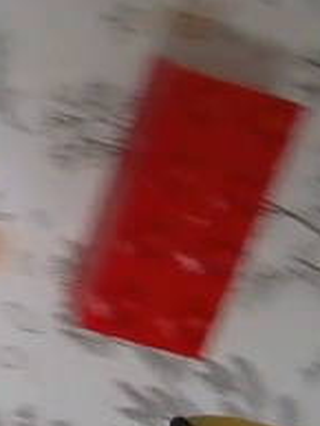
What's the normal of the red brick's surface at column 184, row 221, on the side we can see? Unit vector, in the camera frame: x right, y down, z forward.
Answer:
x=0.24, y=0.34, z=-0.91
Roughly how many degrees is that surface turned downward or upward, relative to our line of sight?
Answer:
21 degrees downward.
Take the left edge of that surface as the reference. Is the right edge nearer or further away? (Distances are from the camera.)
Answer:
Further away.
